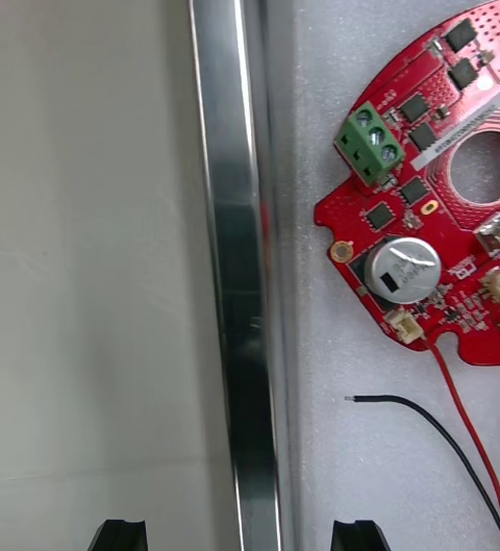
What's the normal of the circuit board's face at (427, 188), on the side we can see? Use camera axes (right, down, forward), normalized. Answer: [-0.11, 0.05, -0.99]
